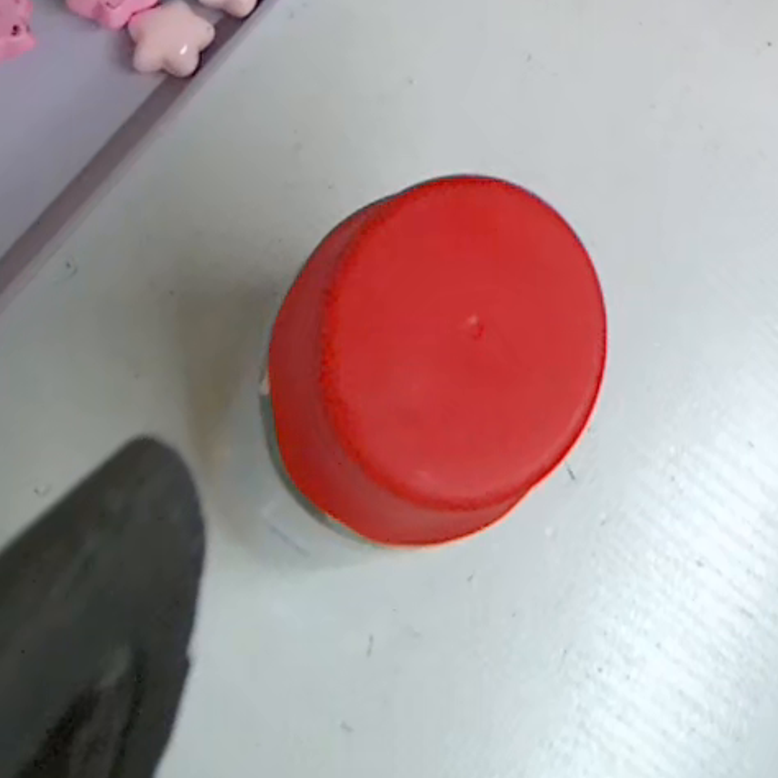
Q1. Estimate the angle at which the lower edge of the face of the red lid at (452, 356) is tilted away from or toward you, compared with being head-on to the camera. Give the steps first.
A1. Normal (right, down, forward): [0.25, -0.08, -0.97]
Result: toward me by 6°

